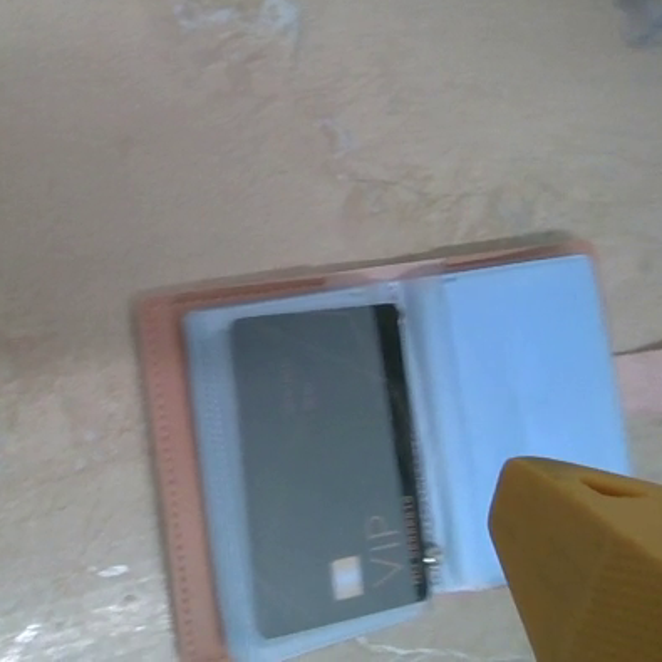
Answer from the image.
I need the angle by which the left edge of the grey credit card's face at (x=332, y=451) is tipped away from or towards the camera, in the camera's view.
27° towards
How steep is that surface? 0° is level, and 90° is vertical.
4°
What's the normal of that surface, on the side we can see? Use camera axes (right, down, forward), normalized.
x=0.45, y=0.06, z=-0.89
